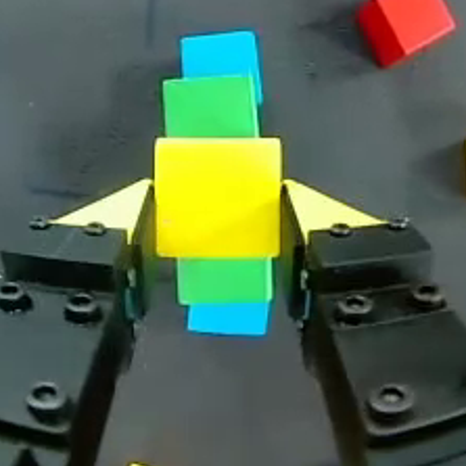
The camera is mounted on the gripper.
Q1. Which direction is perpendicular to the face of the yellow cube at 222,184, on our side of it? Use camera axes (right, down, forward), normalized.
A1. x=0.03, y=-0.17, z=-0.98

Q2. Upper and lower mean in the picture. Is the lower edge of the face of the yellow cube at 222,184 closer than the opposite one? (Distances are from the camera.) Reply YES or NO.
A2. YES

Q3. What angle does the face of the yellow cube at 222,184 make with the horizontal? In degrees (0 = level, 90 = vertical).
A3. 19°

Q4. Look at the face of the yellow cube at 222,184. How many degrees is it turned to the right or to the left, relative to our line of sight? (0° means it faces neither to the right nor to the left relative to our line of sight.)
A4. right by 1°

